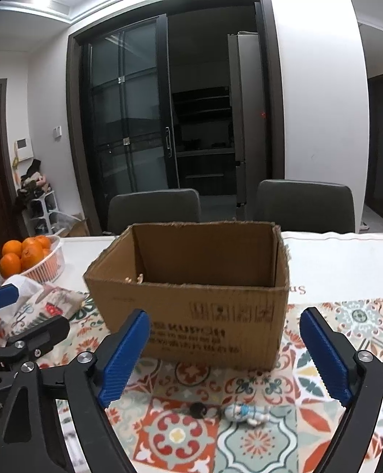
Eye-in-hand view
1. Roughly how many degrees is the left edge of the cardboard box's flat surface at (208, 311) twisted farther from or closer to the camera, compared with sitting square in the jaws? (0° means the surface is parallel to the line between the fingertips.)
Farther by 8 degrees
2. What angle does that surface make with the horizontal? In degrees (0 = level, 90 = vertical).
89 degrees
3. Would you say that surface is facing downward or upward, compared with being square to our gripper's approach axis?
Down
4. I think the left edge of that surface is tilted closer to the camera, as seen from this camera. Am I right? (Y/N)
N
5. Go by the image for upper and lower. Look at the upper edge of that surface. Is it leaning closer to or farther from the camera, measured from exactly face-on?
Closer
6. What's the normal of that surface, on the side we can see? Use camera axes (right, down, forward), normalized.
(-0.26, 0.46, -0.85)
